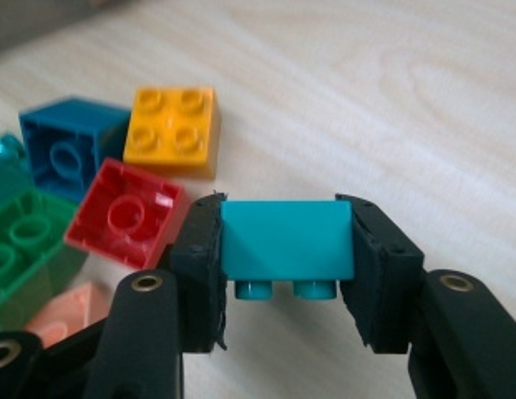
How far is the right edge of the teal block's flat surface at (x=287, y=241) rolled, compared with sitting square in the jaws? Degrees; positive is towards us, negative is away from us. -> 2
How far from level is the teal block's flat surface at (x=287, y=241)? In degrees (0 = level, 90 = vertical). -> 7 deg.
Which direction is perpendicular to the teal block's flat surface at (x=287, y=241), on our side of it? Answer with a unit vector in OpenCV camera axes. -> [0.00, -0.21, -0.98]
